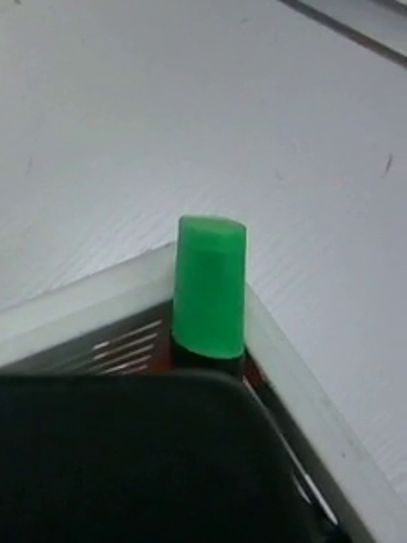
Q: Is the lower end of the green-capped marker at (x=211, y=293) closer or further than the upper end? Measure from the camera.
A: Further.
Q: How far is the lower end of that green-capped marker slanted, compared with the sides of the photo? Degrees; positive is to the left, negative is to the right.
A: 2
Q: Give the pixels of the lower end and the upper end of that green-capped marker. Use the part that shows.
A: (x=208, y=372) and (x=214, y=217)
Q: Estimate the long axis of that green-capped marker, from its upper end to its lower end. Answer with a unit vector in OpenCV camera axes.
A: (-0.07, 0.99, 0.12)
